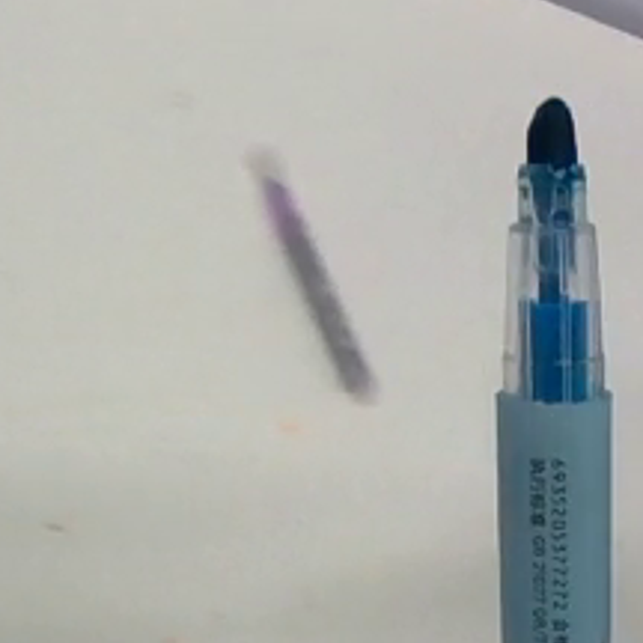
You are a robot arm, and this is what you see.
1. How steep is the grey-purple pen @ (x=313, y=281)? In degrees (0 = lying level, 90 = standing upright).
1 degree
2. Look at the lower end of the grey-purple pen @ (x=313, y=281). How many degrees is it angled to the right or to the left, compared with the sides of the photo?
24 degrees to the right
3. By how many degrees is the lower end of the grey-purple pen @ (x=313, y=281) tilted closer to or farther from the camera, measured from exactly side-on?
24 degrees closer to the camera
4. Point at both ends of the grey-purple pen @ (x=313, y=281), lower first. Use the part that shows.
(x=365, y=402) and (x=257, y=153)
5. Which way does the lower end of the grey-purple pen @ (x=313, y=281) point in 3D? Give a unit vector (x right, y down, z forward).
(0.35, 0.86, -0.37)
